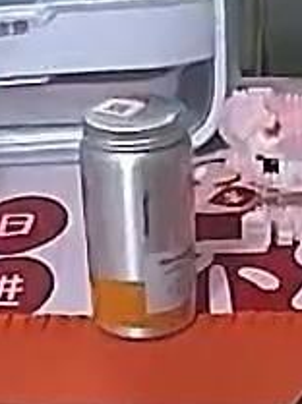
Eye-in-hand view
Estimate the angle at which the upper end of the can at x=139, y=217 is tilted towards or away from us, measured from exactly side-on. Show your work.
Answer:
Ends: upper x=131, y=98; lower x=148, y=338
Axis, lower to upper (right, down, forward): x=-0.06, y=-0.92, z=-0.39
Result: Towards by 24 deg.
